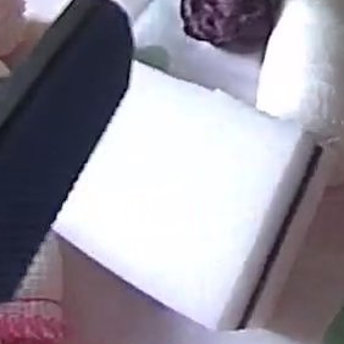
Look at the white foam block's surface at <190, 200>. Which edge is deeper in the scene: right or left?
The left edge
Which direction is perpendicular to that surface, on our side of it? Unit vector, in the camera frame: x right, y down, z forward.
[-0.54, -0.12, -0.83]
